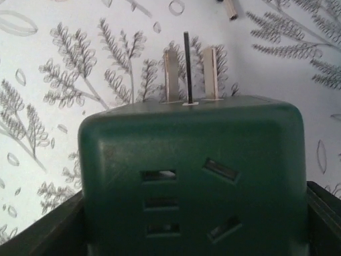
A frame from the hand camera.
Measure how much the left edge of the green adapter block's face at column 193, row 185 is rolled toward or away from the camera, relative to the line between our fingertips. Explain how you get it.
Normal (right, down, forward): (-0.09, 0.13, -0.99)
Line between the fingertips: (0.99, 0.00, -0.13)
Result: Toward the camera by 2 degrees
